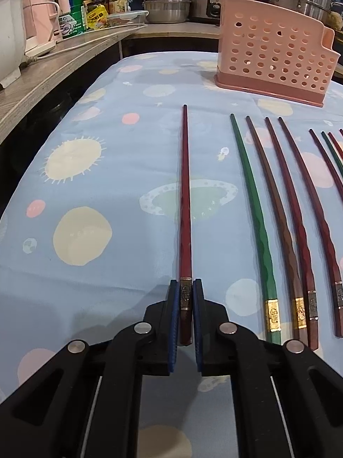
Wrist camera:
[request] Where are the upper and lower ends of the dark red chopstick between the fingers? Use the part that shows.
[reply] column 184, row 105 and column 185, row 345
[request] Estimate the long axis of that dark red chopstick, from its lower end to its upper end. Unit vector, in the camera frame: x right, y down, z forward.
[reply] [0.03, -0.86, 0.51]
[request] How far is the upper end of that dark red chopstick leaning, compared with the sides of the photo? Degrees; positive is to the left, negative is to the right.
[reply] 0
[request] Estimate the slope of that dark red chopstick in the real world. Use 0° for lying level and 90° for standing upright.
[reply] 1°
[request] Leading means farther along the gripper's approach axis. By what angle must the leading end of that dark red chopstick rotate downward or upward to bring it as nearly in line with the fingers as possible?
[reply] turn it 44° down
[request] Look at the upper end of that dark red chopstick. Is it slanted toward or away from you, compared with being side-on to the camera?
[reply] away
